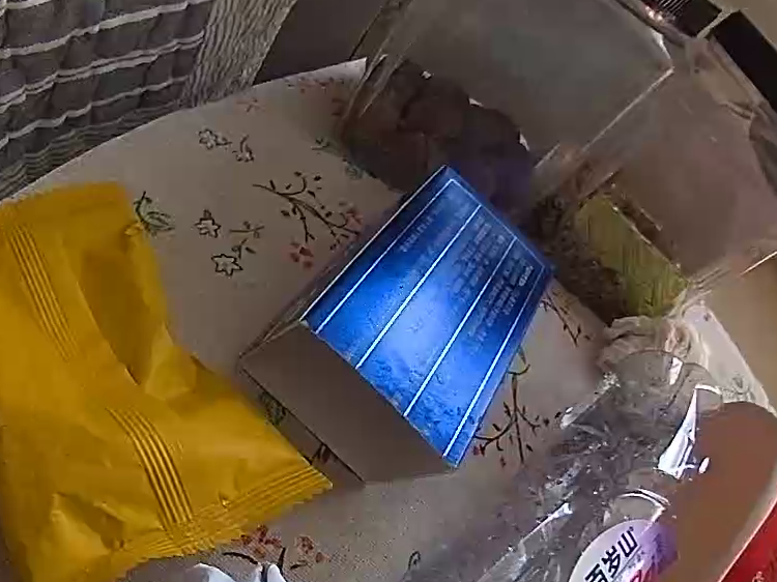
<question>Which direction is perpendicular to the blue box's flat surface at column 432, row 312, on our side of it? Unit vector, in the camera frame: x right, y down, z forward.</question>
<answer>(0.51, -0.53, -0.68)</answer>
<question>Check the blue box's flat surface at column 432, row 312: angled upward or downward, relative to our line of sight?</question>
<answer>Upward</answer>
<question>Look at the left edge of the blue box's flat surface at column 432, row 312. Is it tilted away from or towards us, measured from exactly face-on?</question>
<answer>Towards us</answer>
